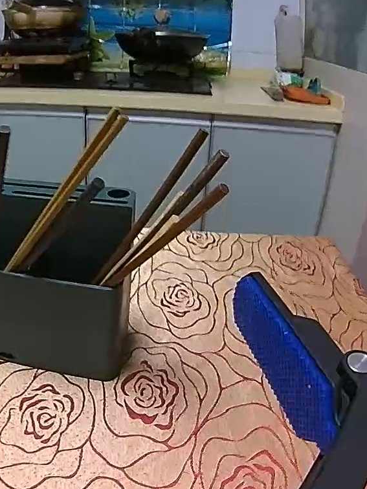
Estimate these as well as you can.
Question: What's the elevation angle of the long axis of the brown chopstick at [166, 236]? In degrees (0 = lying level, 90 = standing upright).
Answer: 52°

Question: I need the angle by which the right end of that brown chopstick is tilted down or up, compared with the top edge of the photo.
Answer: up by 40°

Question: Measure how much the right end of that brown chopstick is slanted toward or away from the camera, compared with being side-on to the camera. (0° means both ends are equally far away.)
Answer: toward by 43°

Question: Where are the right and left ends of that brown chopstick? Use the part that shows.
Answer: [226, 184] and [105, 286]

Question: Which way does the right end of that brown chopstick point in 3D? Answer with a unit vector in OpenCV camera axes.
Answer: (0.60, -0.47, -0.65)

